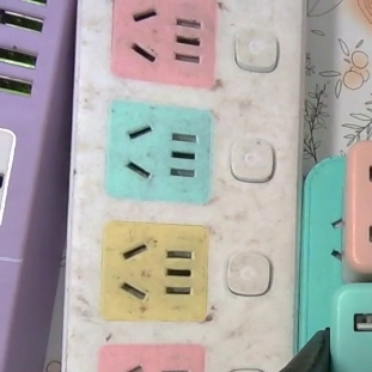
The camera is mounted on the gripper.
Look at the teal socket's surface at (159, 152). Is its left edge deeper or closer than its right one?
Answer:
Deeper.
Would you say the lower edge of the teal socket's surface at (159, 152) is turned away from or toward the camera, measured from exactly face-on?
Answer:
Toward.
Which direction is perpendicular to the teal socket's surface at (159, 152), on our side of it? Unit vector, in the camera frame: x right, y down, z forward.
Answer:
(-0.11, -0.23, -0.97)
